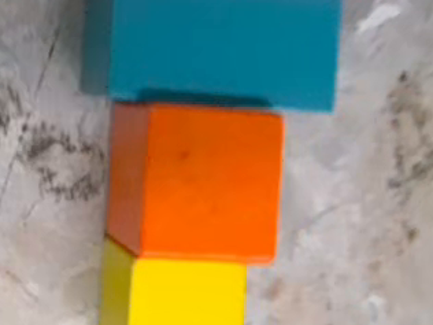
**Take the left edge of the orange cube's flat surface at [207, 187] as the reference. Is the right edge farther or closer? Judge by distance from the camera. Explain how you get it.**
Normal (right, down, forward): [0.35, 0.05, -0.94]
Result: Farther

